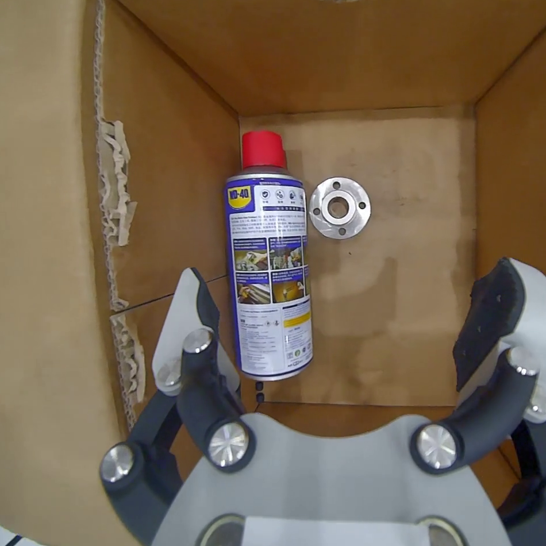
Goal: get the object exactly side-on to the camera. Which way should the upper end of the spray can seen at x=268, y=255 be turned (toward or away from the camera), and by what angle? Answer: turn it 4 degrees away from the camera
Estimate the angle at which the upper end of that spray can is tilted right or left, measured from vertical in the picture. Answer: 5 degrees left
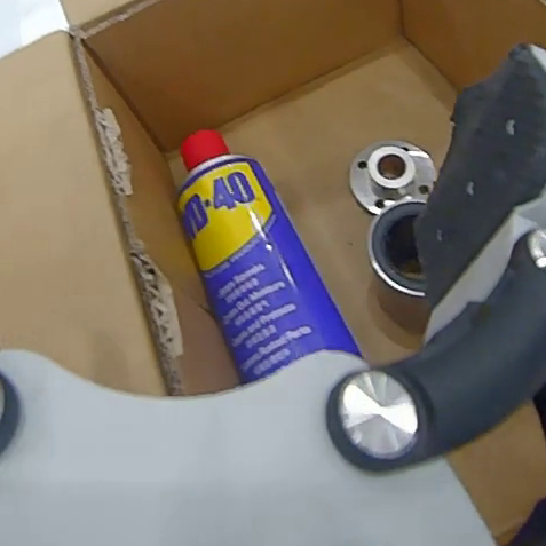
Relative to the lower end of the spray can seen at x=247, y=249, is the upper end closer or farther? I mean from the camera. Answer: farther
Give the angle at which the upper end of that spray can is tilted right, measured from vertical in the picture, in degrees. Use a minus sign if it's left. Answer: -24
